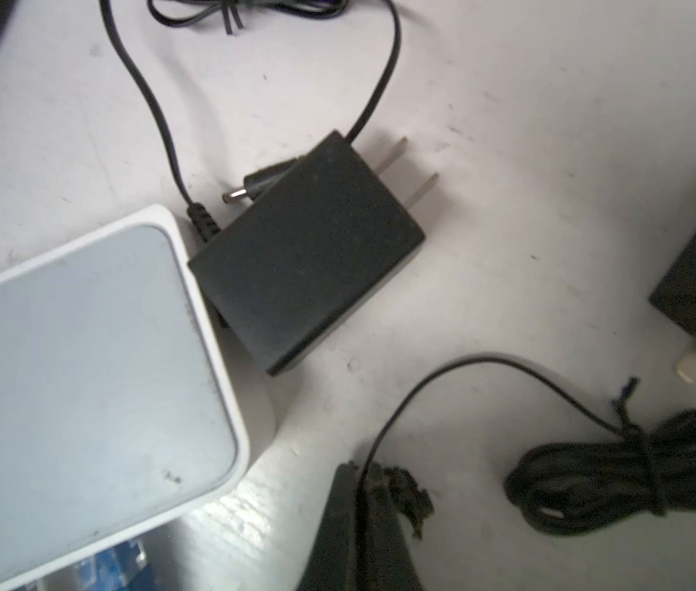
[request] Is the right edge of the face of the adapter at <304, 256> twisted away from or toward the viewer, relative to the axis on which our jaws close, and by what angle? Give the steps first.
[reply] Normal (right, down, forward): [-0.08, -0.08, -0.99]
Line between the fingertips: [1.00, 0.00, -0.02]
Result: toward by 3°
